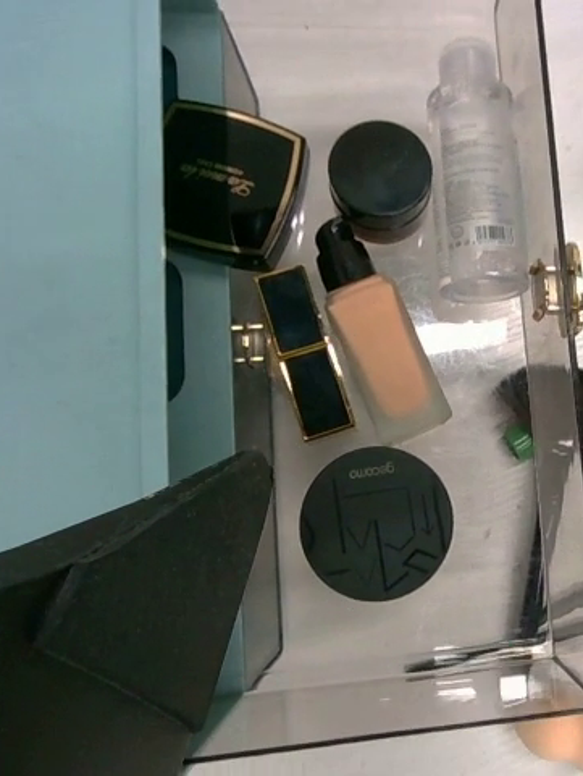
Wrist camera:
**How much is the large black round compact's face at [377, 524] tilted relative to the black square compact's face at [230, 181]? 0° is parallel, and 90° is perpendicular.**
3°.

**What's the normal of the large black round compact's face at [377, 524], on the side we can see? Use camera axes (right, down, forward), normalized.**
x=-0.18, y=-0.17, z=-0.97

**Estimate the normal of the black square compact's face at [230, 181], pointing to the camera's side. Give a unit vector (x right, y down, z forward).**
x=-0.13, y=-0.14, z=-0.98

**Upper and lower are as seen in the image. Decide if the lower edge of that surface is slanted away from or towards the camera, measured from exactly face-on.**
Towards.

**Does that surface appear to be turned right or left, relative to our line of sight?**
Left.

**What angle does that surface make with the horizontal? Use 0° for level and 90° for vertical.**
4°.

